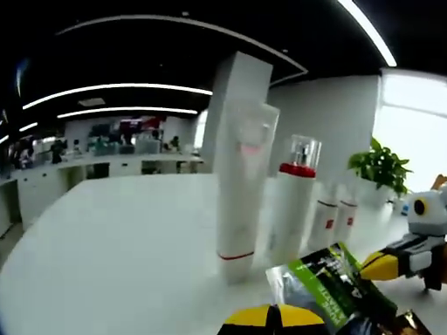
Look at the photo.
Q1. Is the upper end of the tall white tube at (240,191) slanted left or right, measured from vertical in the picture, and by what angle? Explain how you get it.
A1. Ends: upper (251,100); lower (235,282)
Result: right by 5°

